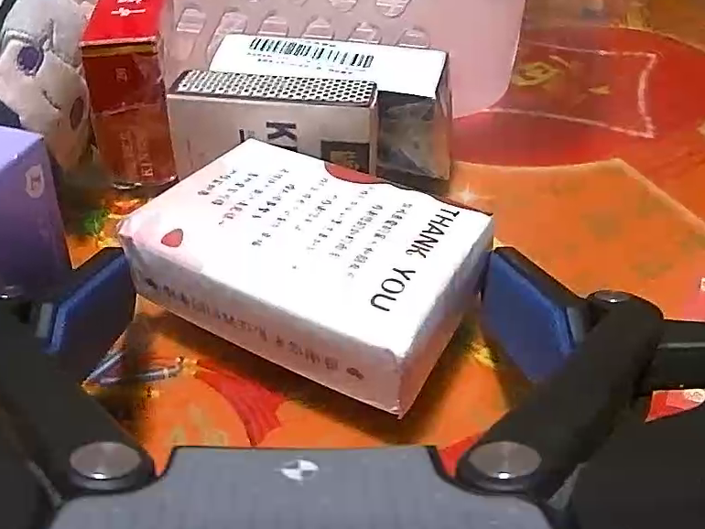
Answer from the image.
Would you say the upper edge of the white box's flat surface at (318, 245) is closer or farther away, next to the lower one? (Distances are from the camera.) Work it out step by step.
Normal (right, down, forward): (0.00, -0.73, -0.68)
Result: Farther away.
